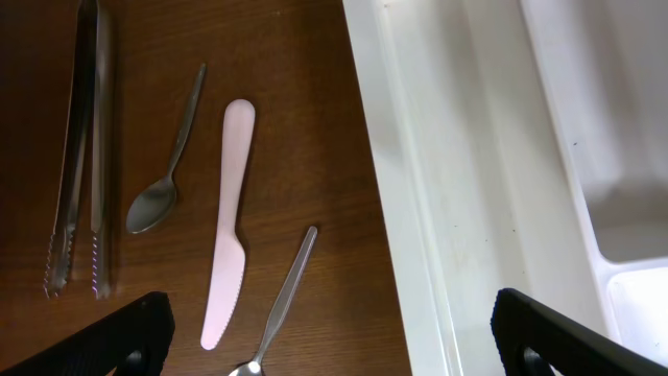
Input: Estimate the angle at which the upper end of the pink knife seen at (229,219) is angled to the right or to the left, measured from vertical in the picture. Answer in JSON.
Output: {"direction": "right", "degrees": 5}
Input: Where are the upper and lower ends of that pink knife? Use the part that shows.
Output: (240,99) and (218,349)
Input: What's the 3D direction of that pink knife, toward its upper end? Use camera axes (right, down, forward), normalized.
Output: (0.06, -0.99, 0.09)
